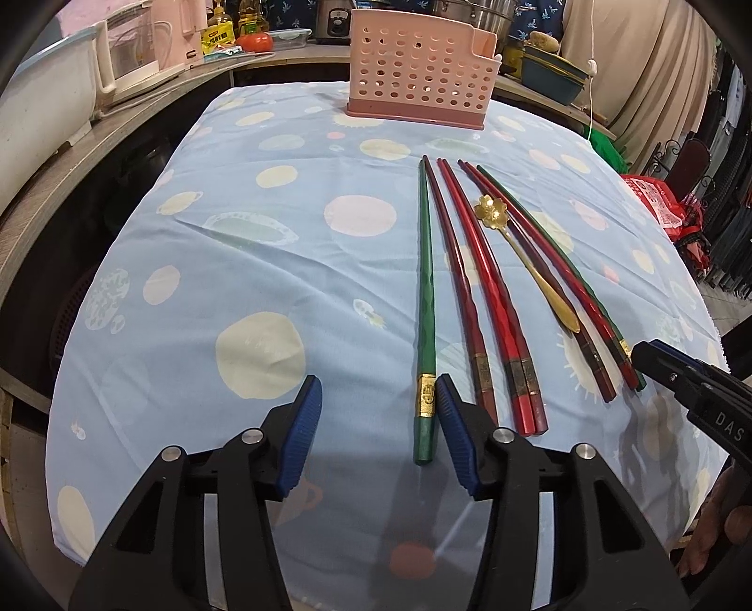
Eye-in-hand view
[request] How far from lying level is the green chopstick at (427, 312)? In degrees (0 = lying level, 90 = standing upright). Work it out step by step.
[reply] Ends: upper (421, 160); lower (422, 465)
Axis, lower to upper (right, down, forward): x=0.10, y=-0.82, z=0.56
Up: x=0.08, y=-0.55, z=-0.83
Result: 1°
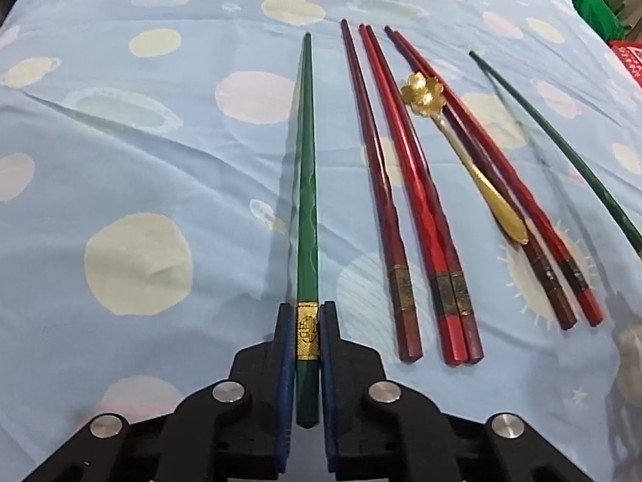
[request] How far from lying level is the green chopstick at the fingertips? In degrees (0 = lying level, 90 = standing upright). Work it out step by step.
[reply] Ends: lower (307, 427); upper (306, 32)
Axis, upper to lower (right, down, forward): x=0.02, y=0.79, z=-0.61
Up: x=0.18, y=-0.49, z=-0.86
Result: 8°
